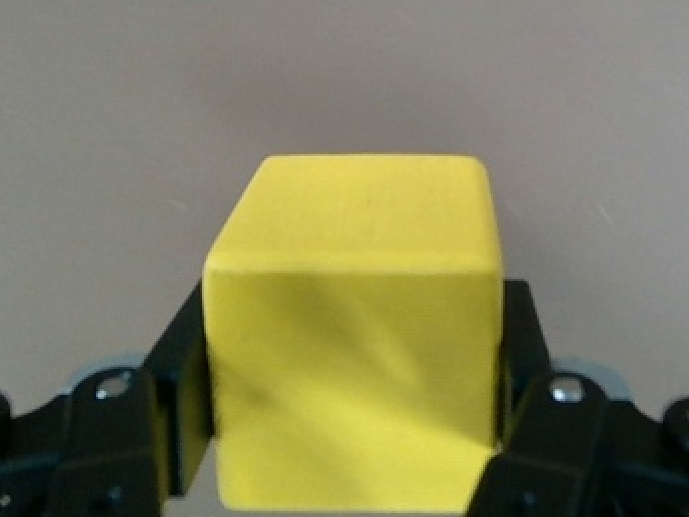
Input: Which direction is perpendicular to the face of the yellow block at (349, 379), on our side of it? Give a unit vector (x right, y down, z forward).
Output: [-0.09, 0.40, -0.91]
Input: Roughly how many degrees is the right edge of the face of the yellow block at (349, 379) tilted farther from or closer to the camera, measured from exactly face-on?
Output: Closer to the camera by 5°
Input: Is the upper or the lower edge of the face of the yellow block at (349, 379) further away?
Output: The lower edge
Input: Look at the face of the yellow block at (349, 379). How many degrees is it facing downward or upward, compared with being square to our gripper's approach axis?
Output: Downward by 1°
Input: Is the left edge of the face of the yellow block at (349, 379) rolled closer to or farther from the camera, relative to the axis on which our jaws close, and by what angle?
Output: 0°
